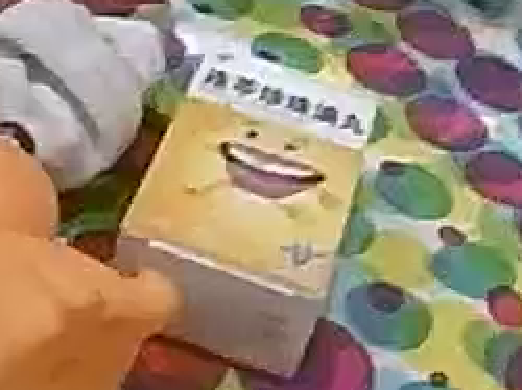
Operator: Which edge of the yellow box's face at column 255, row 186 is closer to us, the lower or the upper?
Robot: the lower edge
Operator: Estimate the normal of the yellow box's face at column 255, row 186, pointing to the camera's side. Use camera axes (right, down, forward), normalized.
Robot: [0.24, -0.73, -0.64]
